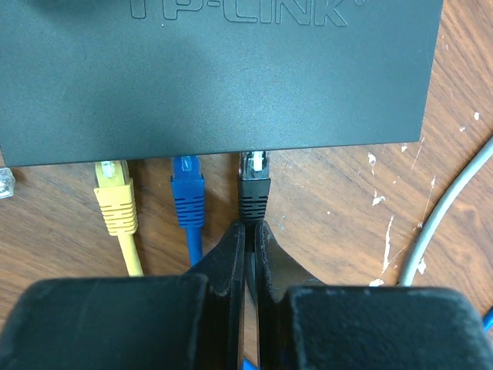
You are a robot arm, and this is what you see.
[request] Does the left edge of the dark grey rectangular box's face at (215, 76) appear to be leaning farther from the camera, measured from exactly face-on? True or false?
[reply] false
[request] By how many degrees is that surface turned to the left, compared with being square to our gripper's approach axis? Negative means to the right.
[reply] -18
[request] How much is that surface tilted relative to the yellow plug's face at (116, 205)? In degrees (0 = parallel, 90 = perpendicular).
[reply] 7 degrees
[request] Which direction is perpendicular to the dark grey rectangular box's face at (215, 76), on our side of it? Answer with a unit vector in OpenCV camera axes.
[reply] [0.24, 0.29, -0.93]
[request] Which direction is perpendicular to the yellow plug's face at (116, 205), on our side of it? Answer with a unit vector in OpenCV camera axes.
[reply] [0.26, 0.40, -0.88]
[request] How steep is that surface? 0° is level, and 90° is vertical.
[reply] 6 degrees
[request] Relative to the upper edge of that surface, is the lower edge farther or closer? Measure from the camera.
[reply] farther
